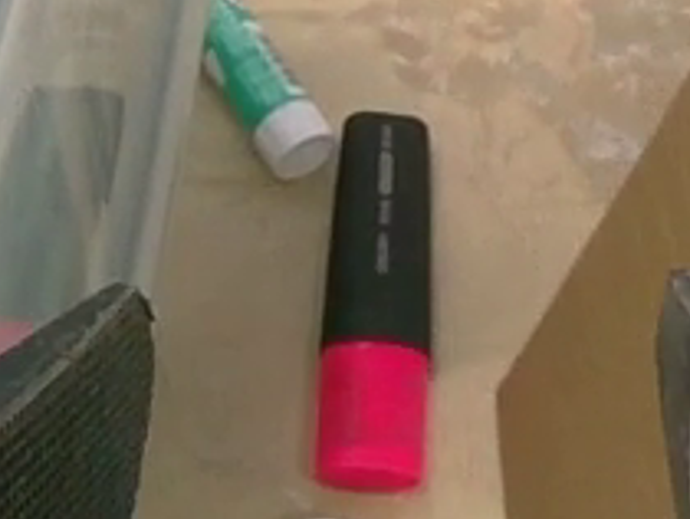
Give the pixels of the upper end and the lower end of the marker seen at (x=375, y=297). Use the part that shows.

(x=384, y=113) and (x=365, y=489)

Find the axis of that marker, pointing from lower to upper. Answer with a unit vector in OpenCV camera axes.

(0.05, -0.85, 0.52)

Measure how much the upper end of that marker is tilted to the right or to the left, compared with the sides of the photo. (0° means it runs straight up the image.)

3 degrees right

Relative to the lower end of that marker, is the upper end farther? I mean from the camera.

yes

